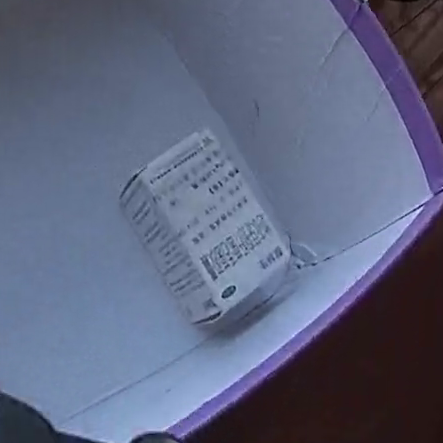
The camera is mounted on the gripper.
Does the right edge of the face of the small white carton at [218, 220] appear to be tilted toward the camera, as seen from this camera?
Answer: No.
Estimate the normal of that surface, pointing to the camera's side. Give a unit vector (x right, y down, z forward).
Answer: (0.37, -0.28, -0.89)
